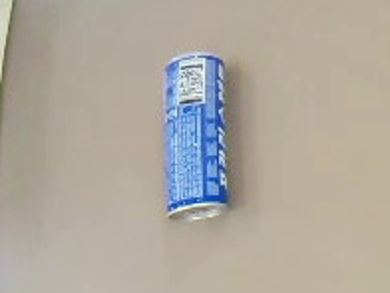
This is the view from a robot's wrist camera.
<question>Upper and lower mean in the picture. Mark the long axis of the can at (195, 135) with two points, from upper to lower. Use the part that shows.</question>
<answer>(198, 53) and (195, 218)</answer>
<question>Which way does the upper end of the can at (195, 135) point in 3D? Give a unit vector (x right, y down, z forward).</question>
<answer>x=-0.04, y=-0.97, z=0.23</answer>
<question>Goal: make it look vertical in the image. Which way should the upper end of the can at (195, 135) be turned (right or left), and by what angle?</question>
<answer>Turn it 1 deg left</answer>
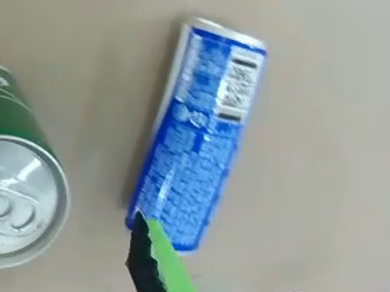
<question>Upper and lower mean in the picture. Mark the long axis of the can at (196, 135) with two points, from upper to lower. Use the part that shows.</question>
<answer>(226, 24) and (159, 244)</answer>
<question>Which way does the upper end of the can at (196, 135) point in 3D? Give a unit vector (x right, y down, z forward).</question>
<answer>x=0.30, y=-0.93, z=-0.24</answer>
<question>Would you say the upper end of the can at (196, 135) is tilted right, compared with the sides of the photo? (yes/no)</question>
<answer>Yes</answer>
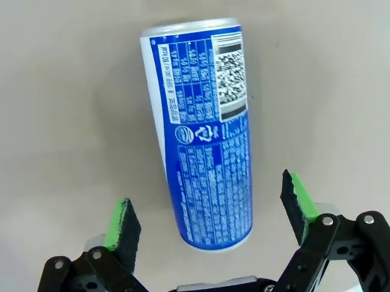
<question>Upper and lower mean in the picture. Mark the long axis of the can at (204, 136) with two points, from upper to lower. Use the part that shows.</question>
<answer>(188, 22) and (219, 250)</answer>
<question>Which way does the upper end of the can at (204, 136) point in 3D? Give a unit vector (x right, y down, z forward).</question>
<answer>x=-0.14, y=-0.89, z=-0.44</answer>
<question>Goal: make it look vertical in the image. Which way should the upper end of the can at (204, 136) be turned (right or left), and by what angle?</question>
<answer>Turn it 8 deg right</answer>
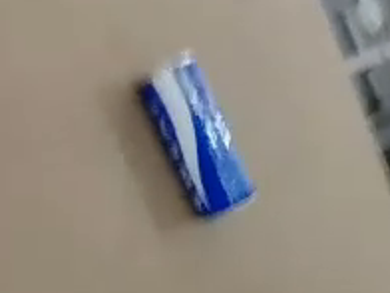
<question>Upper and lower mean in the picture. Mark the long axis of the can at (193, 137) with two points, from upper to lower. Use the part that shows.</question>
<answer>(162, 63) and (225, 212)</answer>
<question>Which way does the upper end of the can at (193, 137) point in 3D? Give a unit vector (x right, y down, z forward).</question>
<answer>x=-0.39, y=-0.92, z=-0.06</answer>
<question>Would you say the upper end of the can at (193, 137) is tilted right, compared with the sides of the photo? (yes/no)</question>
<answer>No</answer>
